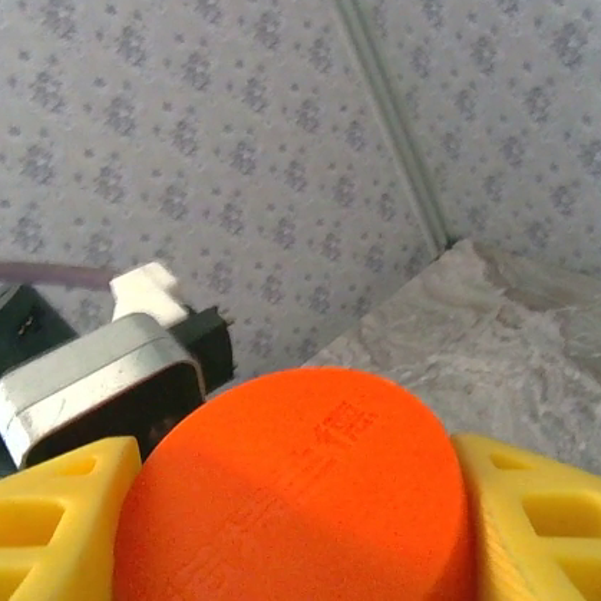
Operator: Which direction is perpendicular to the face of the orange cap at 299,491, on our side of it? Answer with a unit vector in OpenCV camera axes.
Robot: x=-0.09, y=-0.78, z=-0.62
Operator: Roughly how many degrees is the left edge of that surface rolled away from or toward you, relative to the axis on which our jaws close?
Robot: away from me by 5°
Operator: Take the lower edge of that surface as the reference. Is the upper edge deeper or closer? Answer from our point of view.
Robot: deeper
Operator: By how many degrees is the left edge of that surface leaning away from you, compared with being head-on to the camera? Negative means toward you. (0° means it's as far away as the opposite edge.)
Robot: 6
